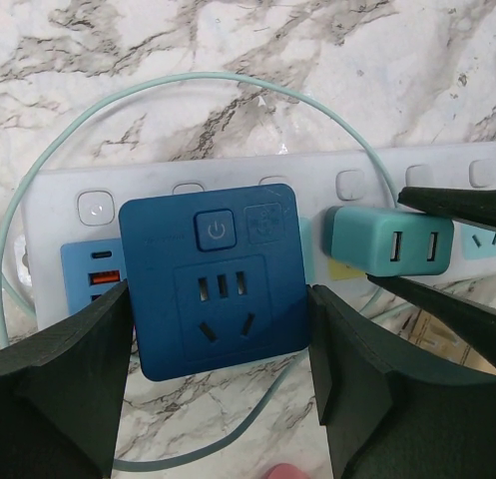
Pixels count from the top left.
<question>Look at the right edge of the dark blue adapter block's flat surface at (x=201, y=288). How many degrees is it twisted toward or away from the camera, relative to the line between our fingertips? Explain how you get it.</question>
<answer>Normal (right, down, forward): (0.23, 0.01, -0.97)
Line between the fingertips: (1.00, 0.00, 0.01)
Result: 13° away from the camera.</answer>
